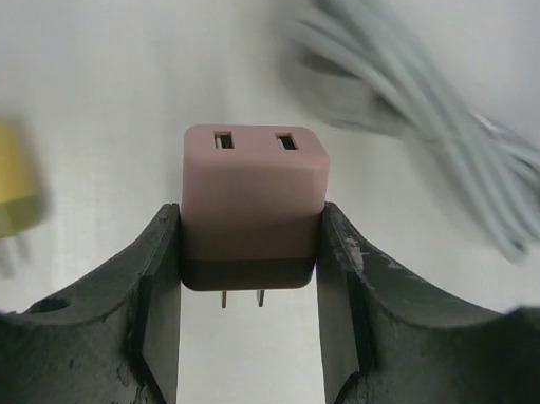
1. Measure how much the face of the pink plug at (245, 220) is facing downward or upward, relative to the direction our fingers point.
up by 30°
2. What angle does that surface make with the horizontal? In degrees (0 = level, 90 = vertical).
21°
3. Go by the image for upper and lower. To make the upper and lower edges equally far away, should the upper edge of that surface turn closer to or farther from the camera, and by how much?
turn it farther from the camera by 28°
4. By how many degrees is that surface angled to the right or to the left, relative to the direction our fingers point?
right by 7°
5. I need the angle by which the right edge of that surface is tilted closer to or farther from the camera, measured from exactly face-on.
farther by 5°
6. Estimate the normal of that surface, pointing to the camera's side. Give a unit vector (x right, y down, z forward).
x=0.13, y=0.43, z=-0.89
